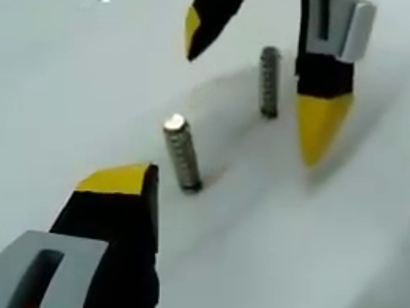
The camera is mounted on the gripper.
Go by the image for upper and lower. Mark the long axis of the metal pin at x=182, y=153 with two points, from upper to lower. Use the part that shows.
x=173, y=115 and x=193, y=192

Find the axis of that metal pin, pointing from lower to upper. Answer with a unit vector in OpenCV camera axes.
[-0.13, -0.70, -0.71]

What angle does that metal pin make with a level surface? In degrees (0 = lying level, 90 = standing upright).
87 deg

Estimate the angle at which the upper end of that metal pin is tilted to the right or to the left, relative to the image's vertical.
Left by 15 deg

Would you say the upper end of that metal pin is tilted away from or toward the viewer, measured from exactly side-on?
Toward

